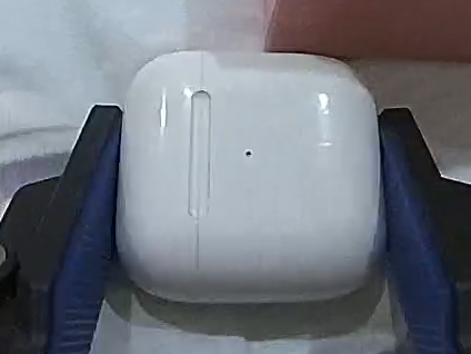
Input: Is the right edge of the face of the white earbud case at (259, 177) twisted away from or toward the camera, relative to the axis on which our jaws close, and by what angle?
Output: Away by 4 degrees.
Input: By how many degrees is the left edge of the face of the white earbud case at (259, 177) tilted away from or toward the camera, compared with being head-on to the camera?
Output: Toward by 6 degrees.
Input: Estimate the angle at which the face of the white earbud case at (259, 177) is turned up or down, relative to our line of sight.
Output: Up by 16 degrees.
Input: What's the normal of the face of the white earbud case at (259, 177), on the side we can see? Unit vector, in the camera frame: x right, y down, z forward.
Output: [0.06, -0.27, -0.96]
